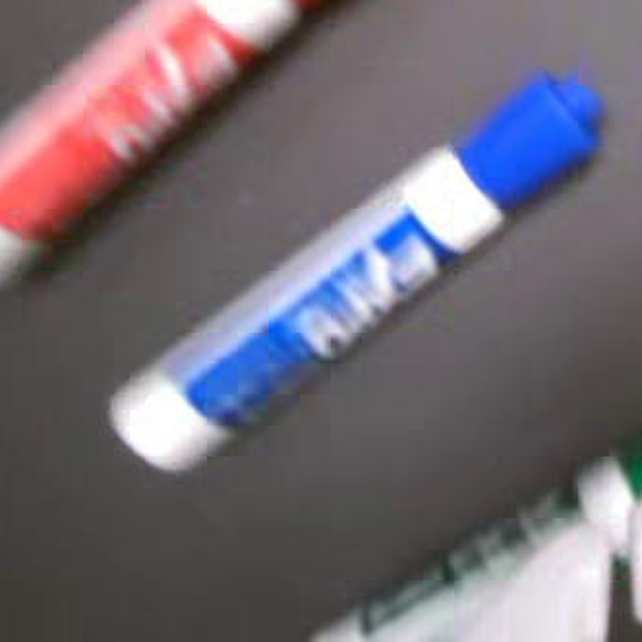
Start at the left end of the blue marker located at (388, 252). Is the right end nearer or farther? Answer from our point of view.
nearer
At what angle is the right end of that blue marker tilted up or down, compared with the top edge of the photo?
37° up
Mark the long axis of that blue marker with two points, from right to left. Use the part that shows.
(596, 93) and (129, 450)
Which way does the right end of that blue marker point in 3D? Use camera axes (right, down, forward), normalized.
x=0.66, y=-0.52, z=-0.54
